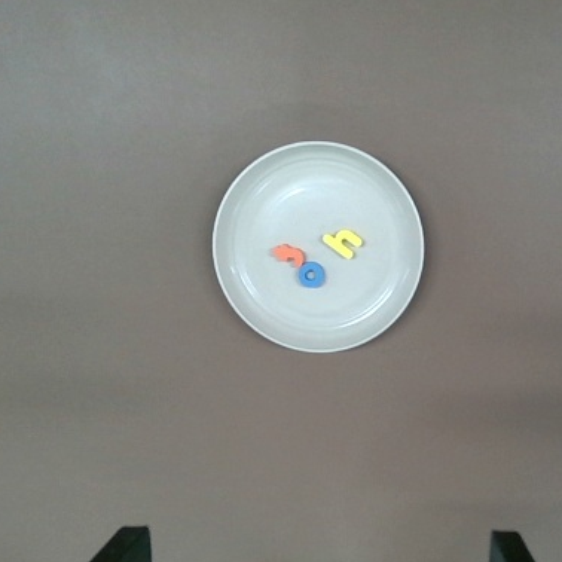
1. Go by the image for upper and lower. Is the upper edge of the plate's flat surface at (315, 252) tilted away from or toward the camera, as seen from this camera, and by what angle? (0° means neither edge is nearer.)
Toward by 8°.
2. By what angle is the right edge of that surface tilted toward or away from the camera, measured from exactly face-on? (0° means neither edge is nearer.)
Toward by 5°.
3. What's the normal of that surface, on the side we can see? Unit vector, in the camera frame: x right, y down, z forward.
x=-0.14, y=0.18, z=-0.97
